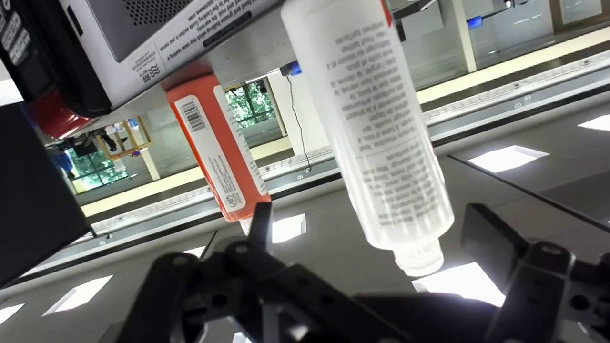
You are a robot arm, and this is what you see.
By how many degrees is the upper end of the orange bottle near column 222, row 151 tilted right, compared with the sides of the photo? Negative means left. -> -26
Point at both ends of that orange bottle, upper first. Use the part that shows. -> column 187, row 81 and column 254, row 217
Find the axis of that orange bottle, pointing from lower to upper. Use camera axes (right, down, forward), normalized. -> [-0.39, -0.89, -0.23]
